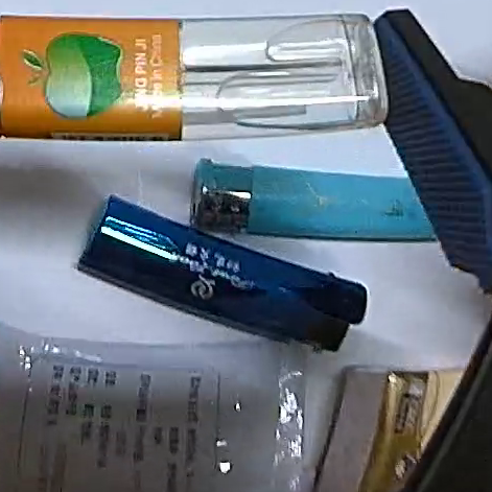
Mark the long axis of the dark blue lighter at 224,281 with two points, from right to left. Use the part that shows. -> 360,325 and 91,225
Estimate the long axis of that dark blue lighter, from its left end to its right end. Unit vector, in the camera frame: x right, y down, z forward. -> x=0.89, y=0.38, z=0.24
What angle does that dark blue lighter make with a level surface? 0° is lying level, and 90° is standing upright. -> 2 degrees.
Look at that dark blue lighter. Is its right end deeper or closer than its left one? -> Deeper.
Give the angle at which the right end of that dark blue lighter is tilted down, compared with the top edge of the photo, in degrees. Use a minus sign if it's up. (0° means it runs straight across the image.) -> 20
